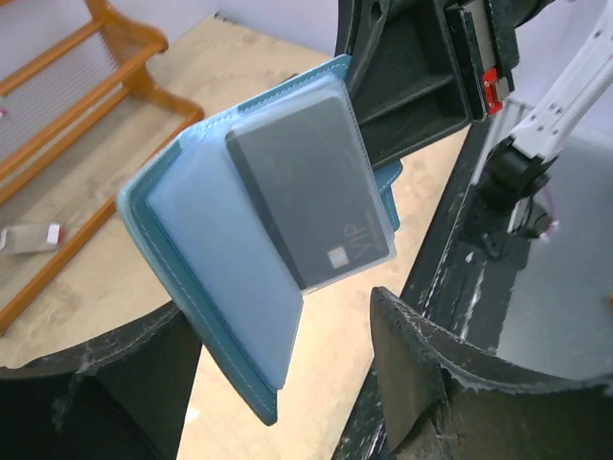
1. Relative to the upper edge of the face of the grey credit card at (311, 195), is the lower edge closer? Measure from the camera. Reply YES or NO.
NO
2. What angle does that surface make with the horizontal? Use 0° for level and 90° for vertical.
54 degrees
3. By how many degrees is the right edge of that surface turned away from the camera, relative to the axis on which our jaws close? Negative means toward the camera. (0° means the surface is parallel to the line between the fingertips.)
6
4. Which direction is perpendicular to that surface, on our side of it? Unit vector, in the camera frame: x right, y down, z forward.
[0.10, 0.37, -0.92]
